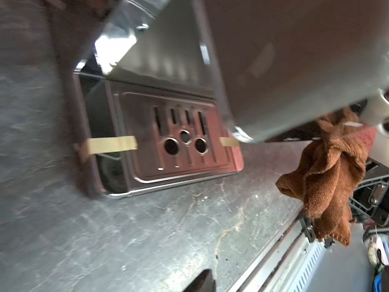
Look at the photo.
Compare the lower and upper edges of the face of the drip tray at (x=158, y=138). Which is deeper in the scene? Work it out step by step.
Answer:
Normal (right, down, forward): (0.53, -0.29, -0.79)
Result: Upper
